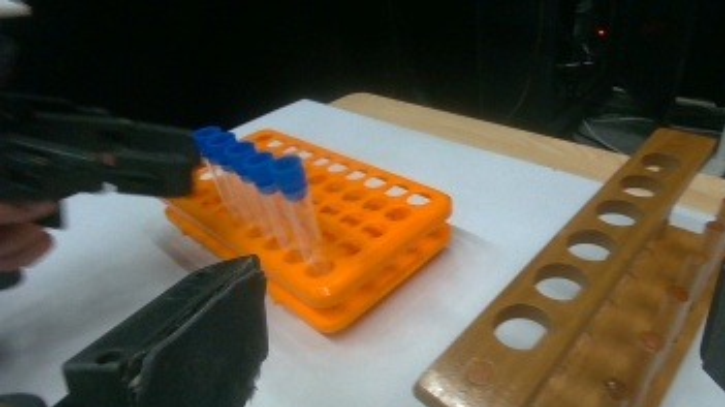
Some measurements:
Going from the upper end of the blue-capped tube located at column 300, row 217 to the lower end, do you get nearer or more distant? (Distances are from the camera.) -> more distant
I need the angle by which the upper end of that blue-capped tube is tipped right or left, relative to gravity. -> 2° right
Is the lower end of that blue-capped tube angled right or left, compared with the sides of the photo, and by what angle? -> 16° right
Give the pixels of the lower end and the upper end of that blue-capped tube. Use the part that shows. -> column 317, row 275 and column 284, row 158
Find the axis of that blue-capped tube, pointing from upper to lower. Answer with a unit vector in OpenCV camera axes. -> [0.11, 0.78, 0.62]
